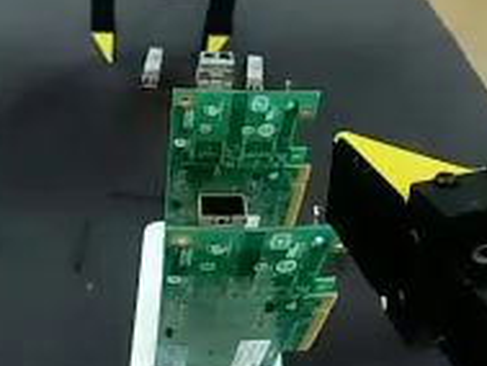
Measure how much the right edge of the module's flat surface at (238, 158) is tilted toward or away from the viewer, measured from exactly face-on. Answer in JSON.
{"direction": "away", "degrees": 6}
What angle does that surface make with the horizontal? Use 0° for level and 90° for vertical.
88 deg
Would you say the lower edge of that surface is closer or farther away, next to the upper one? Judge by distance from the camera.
Farther away
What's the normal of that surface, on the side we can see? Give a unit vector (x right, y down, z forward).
[0.08, 0.72, -0.69]
